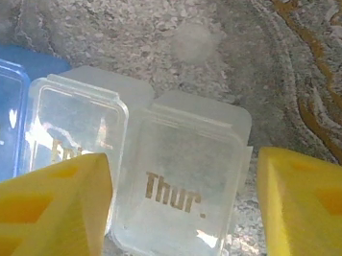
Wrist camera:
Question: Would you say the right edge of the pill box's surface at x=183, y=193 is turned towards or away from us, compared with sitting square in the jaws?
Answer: towards us

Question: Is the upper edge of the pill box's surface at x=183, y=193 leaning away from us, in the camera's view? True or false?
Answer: false

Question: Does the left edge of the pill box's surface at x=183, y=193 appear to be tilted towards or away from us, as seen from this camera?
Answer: away from us

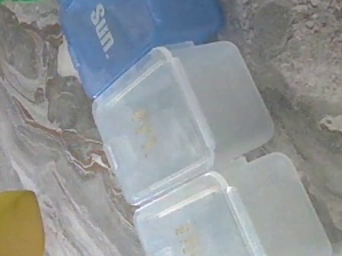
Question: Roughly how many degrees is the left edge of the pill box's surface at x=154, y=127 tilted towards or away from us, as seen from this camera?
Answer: away from us by 50 degrees

